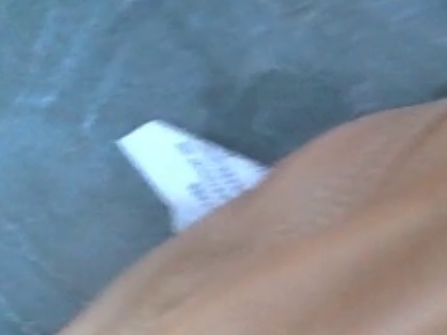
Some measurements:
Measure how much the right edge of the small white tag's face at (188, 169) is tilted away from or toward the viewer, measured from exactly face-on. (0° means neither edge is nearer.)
Toward by 7°.
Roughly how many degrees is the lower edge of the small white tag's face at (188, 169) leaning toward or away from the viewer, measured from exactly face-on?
Away by 4°.
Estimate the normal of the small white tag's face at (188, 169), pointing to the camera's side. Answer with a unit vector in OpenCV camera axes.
[-0.08, 0.07, -0.99]
